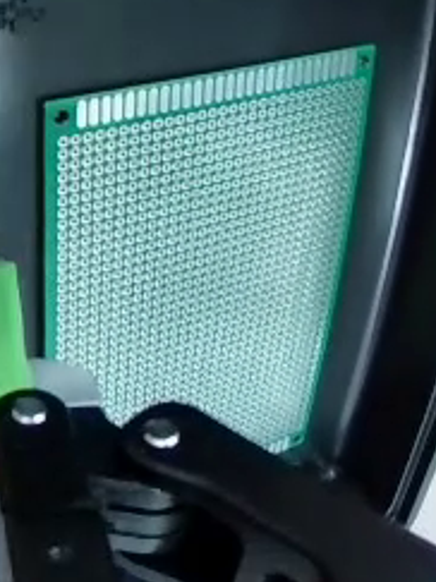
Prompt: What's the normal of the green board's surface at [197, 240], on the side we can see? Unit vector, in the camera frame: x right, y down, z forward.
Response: [0.53, 0.53, -0.66]

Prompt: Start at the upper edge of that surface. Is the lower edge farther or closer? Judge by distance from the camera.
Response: Farther

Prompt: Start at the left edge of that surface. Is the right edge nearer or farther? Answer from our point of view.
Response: Farther

